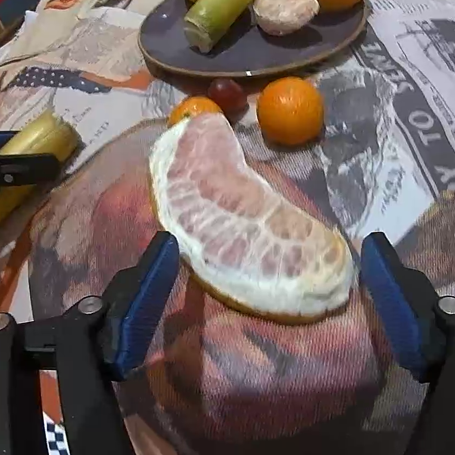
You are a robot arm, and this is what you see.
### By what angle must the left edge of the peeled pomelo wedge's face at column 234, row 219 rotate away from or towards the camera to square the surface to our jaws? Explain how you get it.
Normal (right, down, forward): (-0.17, -0.40, -0.90)
Line between the fingertips: (0.99, 0.01, -0.11)
Result: Turn it towards the camera by 4°

